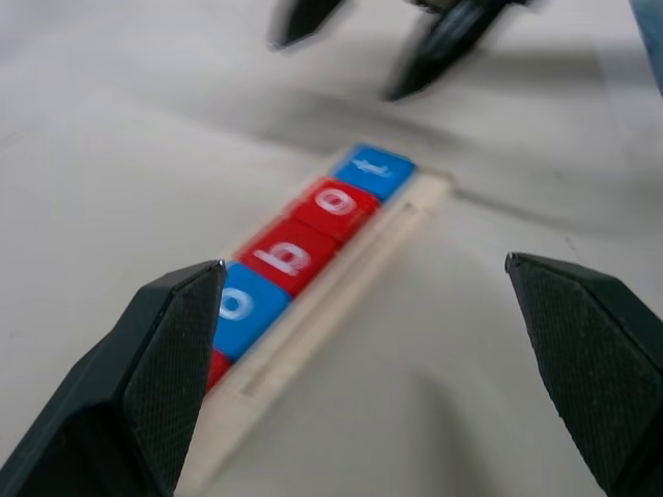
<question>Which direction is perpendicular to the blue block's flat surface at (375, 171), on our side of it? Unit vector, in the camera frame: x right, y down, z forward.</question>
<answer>[-0.06, -0.64, -0.77]</answer>
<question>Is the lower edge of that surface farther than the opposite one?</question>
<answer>No</answer>
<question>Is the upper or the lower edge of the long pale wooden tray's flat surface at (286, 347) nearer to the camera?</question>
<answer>The lower edge</answer>
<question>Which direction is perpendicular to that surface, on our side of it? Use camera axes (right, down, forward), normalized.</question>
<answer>[-0.06, -0.71, -0.70]</answer>
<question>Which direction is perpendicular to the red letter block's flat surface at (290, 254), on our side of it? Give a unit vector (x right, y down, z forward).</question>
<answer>[-0.04, -0.69, -0.72]</answer>
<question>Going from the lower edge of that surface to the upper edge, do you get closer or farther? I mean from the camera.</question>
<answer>Farther</answer>
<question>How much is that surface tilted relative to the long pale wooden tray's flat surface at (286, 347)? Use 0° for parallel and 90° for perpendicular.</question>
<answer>2°</answer>
